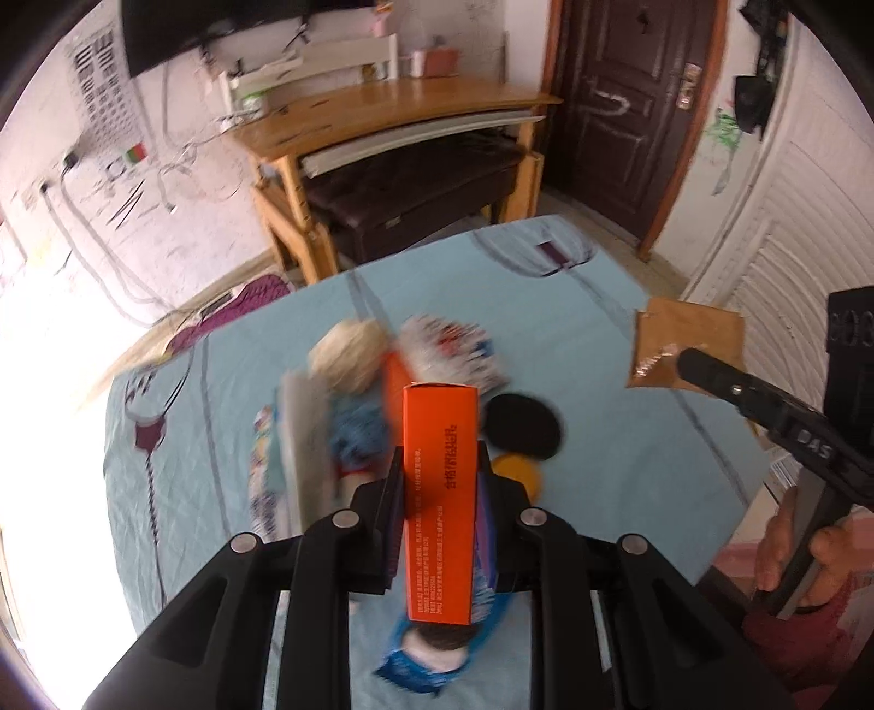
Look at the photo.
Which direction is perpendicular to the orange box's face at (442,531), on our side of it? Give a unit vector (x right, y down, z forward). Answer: [-0.10, -0.11, -0.99]
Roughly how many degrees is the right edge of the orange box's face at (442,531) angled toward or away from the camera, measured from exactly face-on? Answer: Toward by 5°.
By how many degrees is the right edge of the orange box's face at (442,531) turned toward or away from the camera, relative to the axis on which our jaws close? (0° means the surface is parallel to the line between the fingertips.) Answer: Toward by 6°.
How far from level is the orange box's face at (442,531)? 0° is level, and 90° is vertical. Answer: 30°.
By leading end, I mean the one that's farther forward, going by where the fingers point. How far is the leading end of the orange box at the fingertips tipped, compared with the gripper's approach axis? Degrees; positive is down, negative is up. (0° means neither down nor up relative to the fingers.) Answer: -71
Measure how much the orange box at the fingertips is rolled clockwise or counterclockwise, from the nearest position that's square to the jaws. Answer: Counterclockwise by 2°.
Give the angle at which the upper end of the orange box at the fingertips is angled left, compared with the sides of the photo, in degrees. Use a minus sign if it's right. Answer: 1
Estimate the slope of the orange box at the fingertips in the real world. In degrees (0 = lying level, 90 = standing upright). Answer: 28°.
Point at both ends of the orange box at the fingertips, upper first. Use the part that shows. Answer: (437,384) and (442,624)
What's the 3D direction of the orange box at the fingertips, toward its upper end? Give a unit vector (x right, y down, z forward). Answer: [-0.02, -0.99, 0.12]
